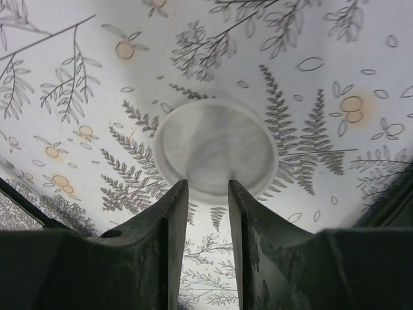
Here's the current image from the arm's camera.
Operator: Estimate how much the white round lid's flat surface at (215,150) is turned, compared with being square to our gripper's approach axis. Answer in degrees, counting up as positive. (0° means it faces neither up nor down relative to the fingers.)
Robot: 17
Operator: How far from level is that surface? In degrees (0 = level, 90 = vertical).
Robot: 0 degrees
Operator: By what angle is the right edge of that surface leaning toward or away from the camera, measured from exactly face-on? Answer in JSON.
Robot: {"direction": "toward", "degrees": 11}
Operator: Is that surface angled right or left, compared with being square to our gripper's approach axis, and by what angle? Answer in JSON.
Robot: {"direction": "left", "degrees": 11}
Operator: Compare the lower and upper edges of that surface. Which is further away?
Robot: The lower edge
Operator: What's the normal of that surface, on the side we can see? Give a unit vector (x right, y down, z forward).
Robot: (-0.18, 0.54, -0.82)
